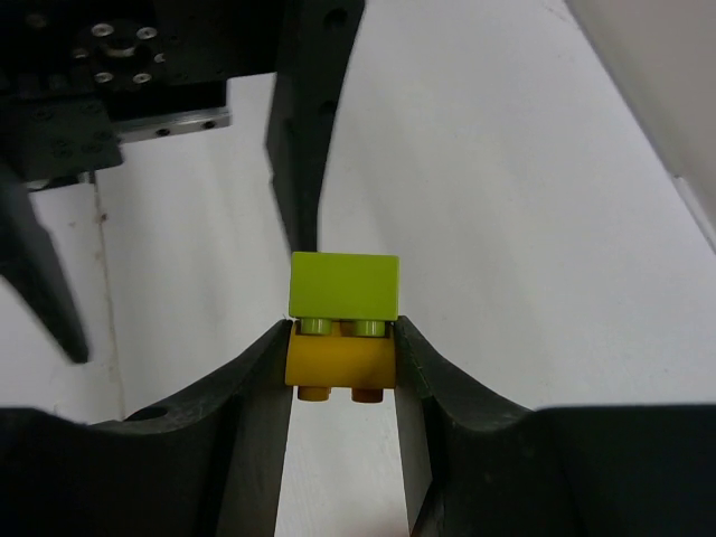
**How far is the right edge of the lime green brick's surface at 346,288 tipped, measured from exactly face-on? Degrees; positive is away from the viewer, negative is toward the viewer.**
-1

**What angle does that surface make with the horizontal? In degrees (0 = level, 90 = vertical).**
11°

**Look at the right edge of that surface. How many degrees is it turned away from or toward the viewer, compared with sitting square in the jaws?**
Away by 1°

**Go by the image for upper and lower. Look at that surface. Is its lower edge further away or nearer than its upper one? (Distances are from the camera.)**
Nearer

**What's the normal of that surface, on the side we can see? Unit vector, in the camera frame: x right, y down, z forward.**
(0.01, -0.20, -0.98)

